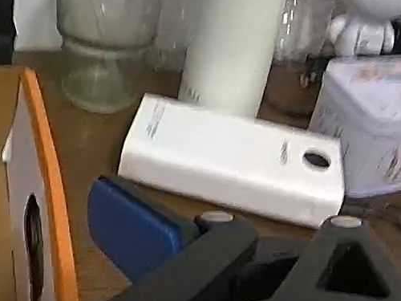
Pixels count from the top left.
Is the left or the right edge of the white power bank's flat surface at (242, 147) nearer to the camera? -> Left
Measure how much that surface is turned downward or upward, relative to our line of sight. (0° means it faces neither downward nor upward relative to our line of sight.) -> 52 degrees up
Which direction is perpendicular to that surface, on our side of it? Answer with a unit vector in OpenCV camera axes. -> (0.20, -0.76, -0.62)
